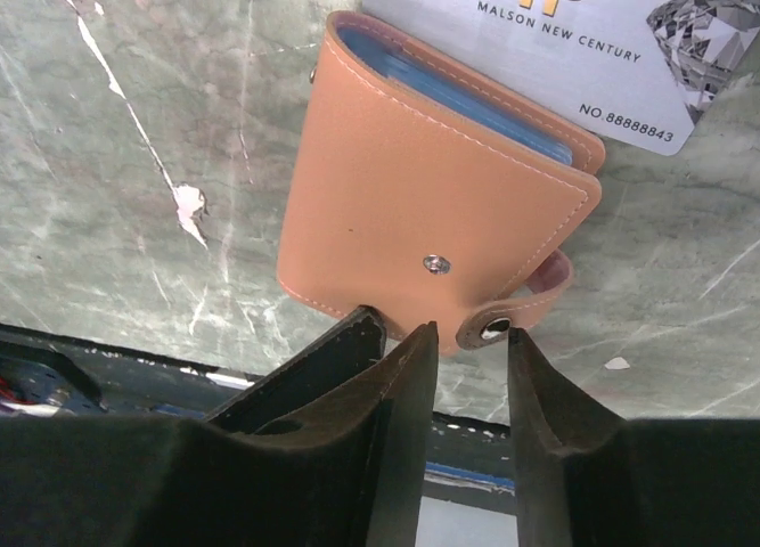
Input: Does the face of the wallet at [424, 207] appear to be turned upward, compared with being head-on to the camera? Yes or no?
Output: no
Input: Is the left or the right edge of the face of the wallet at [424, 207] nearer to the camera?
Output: right
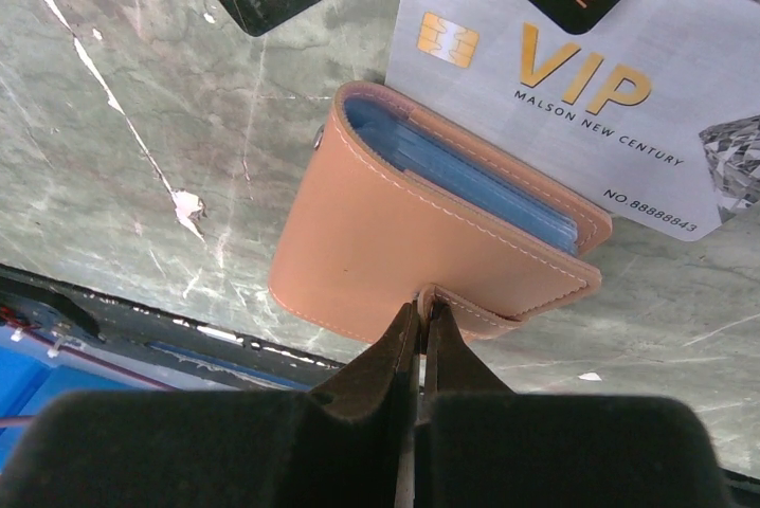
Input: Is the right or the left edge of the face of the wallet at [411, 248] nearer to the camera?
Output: right
